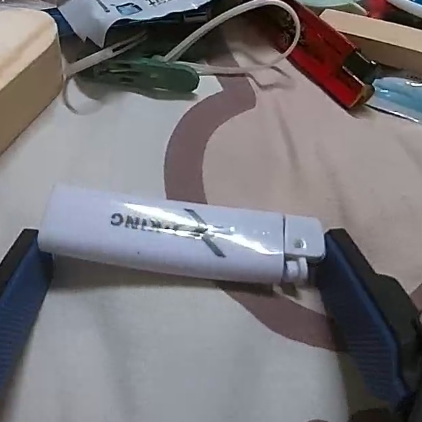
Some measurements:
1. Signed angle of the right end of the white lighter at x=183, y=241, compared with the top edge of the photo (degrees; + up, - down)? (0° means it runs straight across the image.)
-8
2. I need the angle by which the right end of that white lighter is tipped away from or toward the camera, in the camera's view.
Away from the camera by 1°
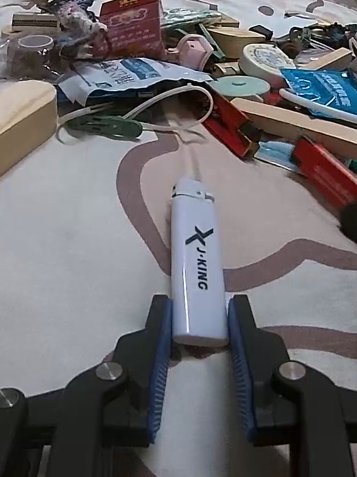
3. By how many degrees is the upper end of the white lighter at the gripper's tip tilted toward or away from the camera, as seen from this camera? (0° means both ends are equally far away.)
Away from the camera by 37°
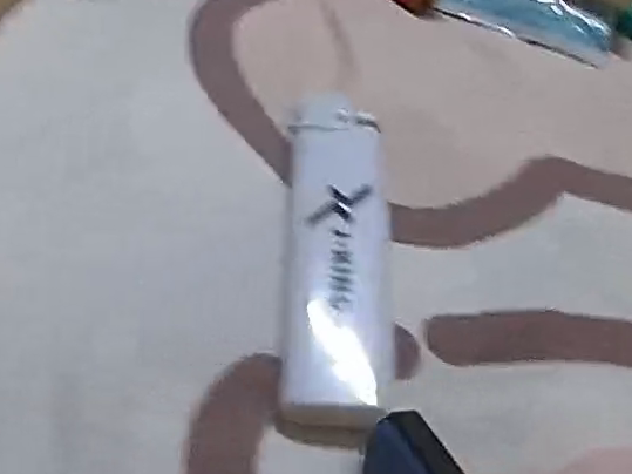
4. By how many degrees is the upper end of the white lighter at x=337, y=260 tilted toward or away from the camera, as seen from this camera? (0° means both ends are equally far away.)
Away from the camera by 41°
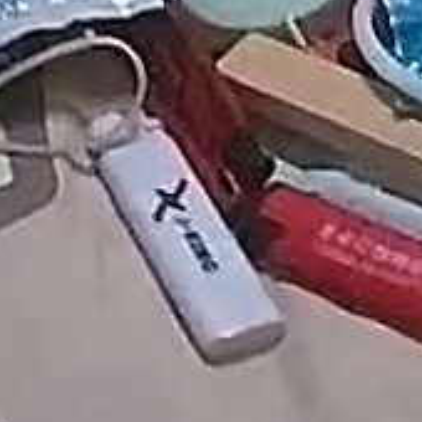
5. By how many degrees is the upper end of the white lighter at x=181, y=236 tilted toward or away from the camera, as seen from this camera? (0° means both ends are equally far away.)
Away from the camera by 35°
